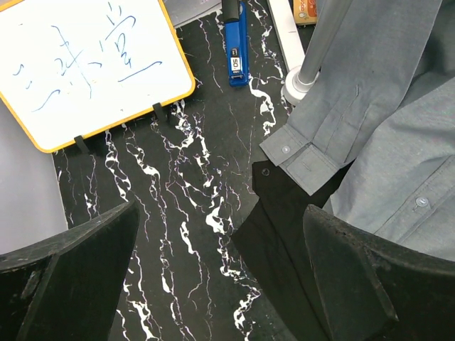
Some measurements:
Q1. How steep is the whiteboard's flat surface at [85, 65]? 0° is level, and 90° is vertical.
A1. 33 degrees

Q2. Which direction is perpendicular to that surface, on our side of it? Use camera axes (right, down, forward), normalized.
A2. x=0.05, y=0.40, z=-0.92

